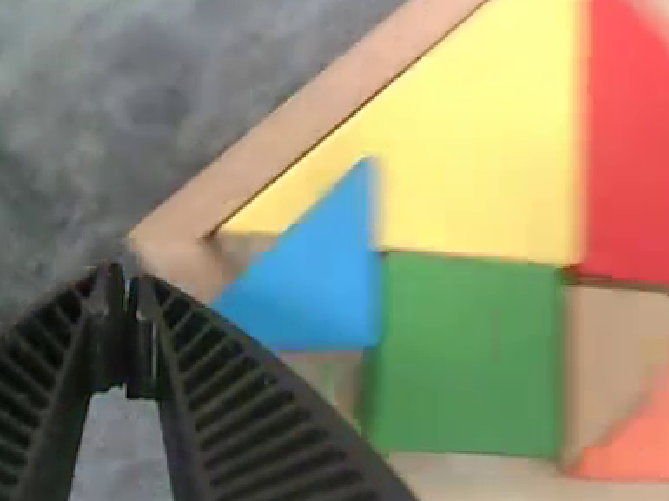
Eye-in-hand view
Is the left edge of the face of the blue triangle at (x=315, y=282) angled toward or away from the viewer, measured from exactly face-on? toward
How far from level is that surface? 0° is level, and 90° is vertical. 2°
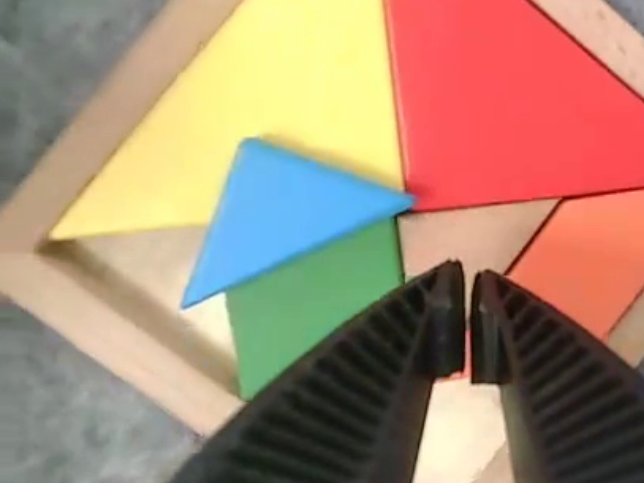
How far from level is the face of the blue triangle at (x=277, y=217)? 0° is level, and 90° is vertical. 5°
